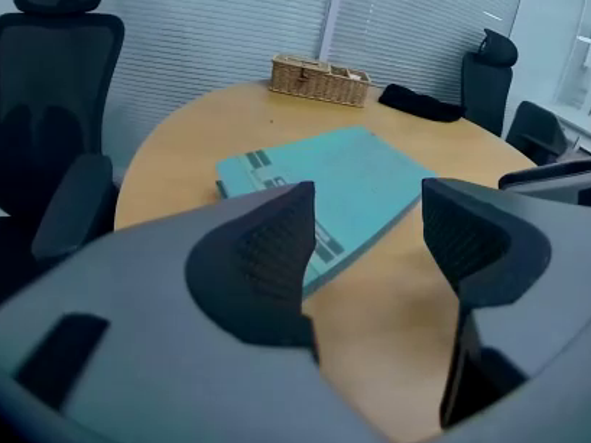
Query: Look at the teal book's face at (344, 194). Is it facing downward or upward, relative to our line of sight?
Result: Up.
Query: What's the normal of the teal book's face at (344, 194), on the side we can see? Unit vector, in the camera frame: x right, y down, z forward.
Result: x=0.07, y=-0.59, z=-0.80
